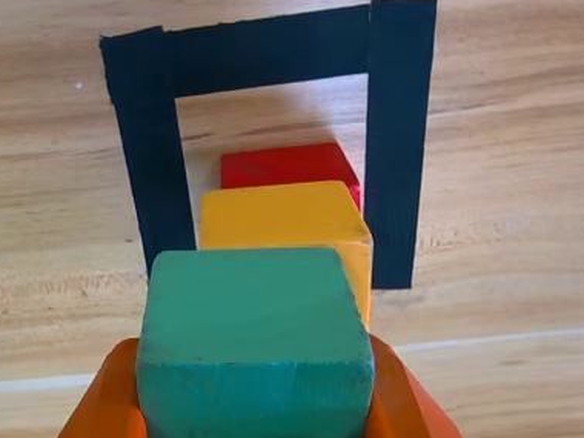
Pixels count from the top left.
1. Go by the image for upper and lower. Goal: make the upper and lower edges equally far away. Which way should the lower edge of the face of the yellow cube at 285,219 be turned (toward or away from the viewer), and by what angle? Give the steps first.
Normal (right, down, forward): (-0.07, -0.89, -0.45)
Result: Turn it 64° away from the viewer
